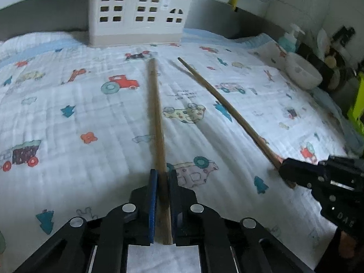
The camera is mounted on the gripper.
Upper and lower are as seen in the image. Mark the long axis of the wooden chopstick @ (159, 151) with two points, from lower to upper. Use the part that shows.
(167, 244) and (153, 57)
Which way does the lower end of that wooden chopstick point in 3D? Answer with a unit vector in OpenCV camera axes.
[0.14, 0.79, -0.59]
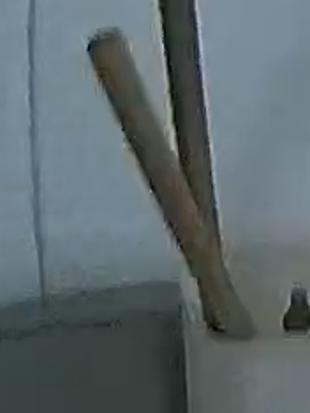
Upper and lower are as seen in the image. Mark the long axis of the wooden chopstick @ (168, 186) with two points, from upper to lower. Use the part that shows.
(99, 31) and (242, 340)
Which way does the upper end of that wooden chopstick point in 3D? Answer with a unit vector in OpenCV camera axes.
[-0.35, -0.66, -0.66]
